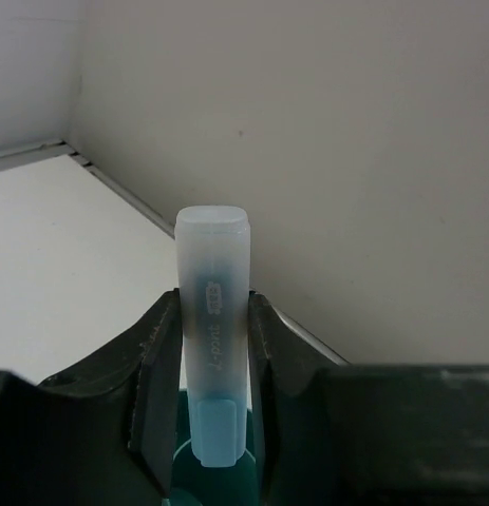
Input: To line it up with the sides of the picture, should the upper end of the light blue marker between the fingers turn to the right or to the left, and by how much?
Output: turn it right by 2 deg
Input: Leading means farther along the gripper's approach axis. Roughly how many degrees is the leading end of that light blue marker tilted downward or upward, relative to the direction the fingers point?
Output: up by 65 deg
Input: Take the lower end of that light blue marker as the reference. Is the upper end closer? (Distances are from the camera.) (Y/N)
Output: Y
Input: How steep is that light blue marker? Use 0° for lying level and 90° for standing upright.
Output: 63 deg
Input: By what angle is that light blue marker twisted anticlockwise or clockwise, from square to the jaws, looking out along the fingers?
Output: 0 deg
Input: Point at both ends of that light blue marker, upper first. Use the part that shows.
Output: 212,206 and 219,466
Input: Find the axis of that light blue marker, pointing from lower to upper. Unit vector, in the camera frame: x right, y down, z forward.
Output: x=0.01, y=-0.91, z=-0.42
